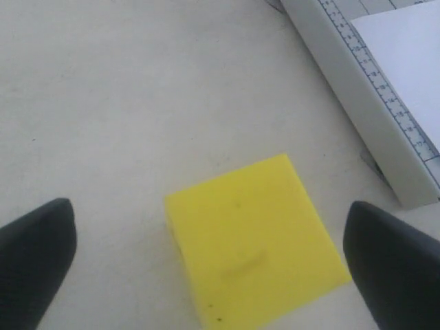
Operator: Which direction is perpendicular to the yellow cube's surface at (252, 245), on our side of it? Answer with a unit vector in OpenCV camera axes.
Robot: (0.13, -0.36, -0.92)
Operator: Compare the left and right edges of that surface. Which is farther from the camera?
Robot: right
